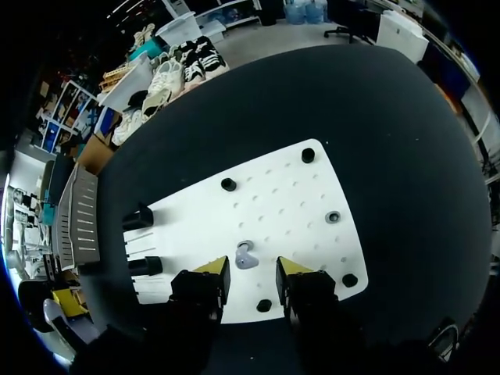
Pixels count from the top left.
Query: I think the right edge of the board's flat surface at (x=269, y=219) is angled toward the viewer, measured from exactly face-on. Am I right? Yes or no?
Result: yes
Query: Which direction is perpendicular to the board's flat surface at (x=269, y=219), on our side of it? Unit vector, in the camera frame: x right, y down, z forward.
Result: x=-0.27, y=-0.25, z=-0.93
